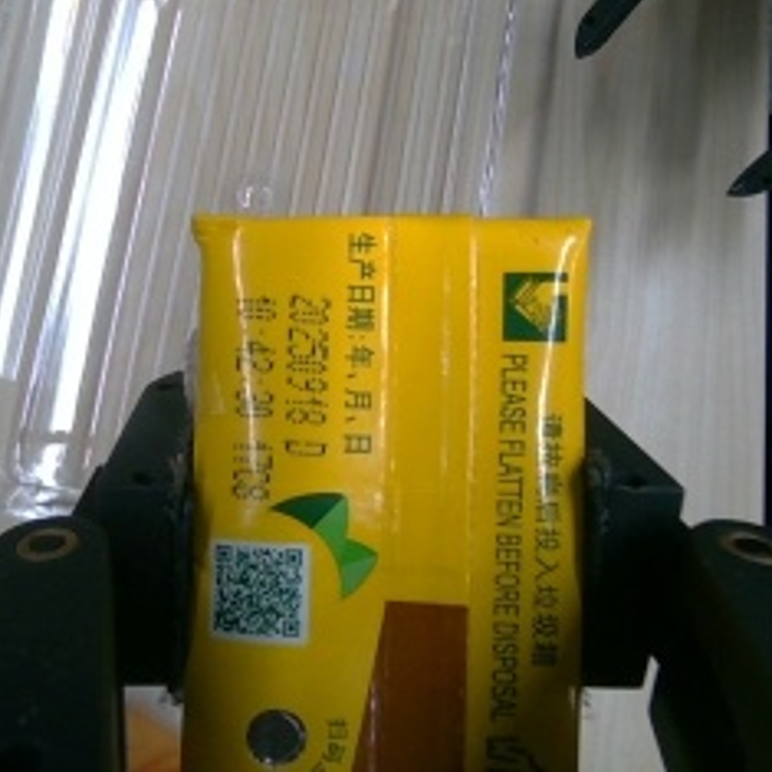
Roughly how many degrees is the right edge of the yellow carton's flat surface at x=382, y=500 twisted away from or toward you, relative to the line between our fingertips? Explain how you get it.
Normal (right, down, forward): [0.14, -0.02, -0.99]
Line between the fingertips: [0.99, 0.00, 0.13]
Result: 0 deg
